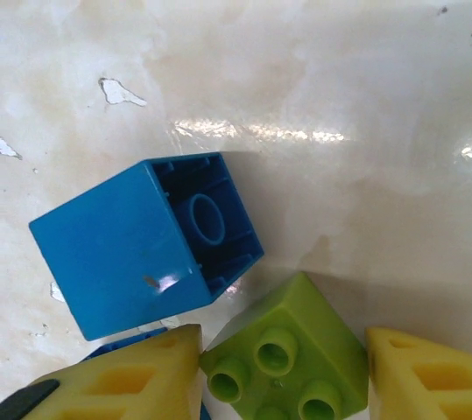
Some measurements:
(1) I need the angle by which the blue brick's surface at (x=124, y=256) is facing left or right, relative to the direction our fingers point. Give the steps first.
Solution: Normal (right, down, forward): (-0.40, 0.19, -0.90)
Fingers: (0.11, -0.43, 0.90)
Result: 17° left
